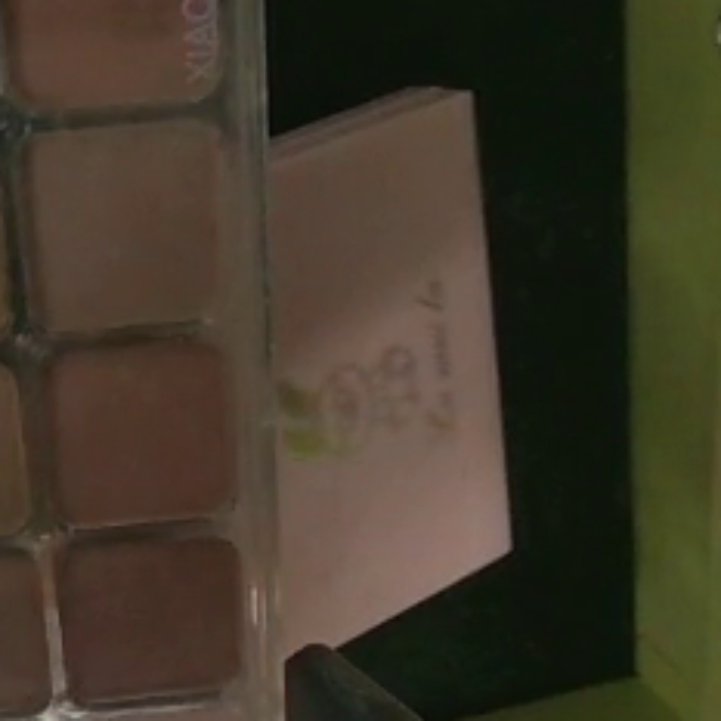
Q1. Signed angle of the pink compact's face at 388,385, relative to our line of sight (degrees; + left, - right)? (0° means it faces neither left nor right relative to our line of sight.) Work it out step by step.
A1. Normal (right, down, forward): [0.60, 0.21, -0.77]
Result: -39

